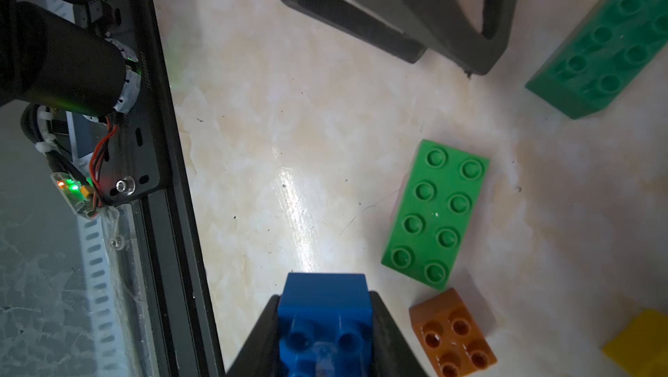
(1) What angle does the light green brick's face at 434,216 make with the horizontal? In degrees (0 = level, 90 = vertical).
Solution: 1°.
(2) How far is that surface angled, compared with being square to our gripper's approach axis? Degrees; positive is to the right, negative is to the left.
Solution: -16
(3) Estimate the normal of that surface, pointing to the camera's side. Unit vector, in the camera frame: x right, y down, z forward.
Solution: [-0.22, -0.03, -0.98]
